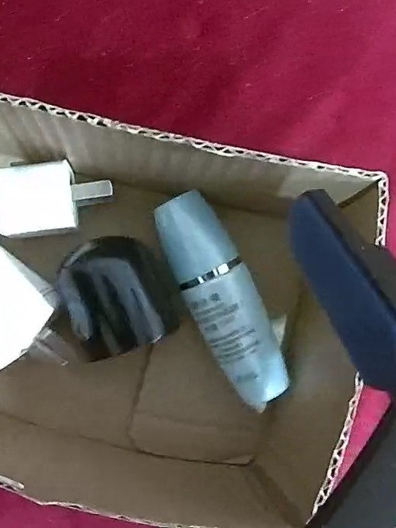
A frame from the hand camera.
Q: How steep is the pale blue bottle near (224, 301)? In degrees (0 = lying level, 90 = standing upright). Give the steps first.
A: Ends: upper (175, 196); lower (272, 405)
Axis, lower to upper (right, down, forward): x=-0.42, y=-0.90, z=-0.09
Up: x=0.11, y=-0.08, z=-0.99
Result: 6 degrees
